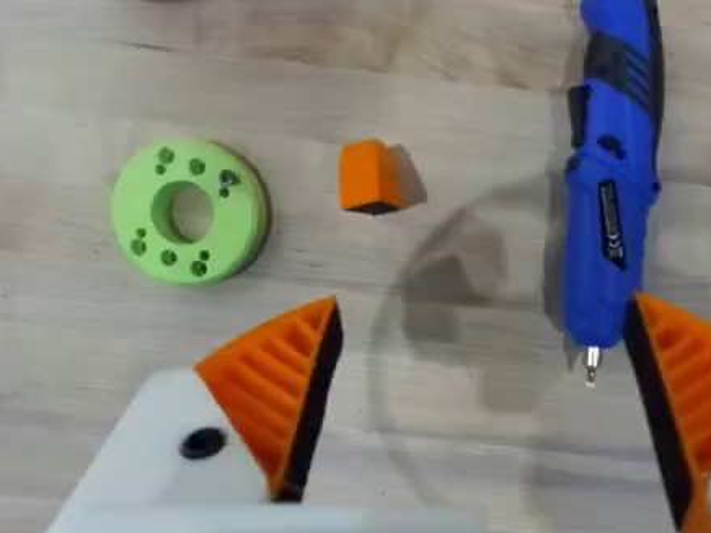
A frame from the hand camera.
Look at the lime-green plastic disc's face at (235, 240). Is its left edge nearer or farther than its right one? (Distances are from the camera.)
Farther
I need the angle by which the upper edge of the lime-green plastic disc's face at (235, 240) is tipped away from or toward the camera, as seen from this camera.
1° toward
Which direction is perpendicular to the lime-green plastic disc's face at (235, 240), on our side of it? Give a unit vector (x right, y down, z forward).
(-0.21, 0.06, -0.98)
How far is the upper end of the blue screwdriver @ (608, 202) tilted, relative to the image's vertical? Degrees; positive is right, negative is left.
7
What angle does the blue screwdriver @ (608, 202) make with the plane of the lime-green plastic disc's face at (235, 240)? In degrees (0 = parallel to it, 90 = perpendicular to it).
3°
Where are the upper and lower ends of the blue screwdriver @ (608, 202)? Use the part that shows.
(633, 0) and (585, 384)
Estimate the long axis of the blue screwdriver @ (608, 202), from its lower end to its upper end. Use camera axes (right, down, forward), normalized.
(0.11, -0.99, -0.04)
